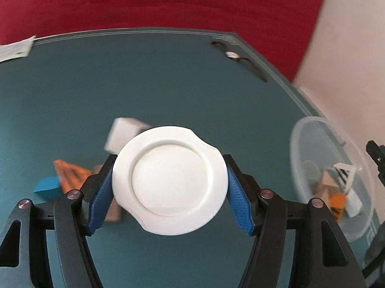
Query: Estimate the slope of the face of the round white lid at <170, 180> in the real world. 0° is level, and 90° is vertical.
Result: 11°
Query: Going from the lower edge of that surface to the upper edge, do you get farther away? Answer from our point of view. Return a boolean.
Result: true
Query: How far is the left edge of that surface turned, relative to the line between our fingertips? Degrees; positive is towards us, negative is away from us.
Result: -1
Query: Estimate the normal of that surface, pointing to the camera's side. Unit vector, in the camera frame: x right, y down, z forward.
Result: (0.09, -0.46, -0.88)
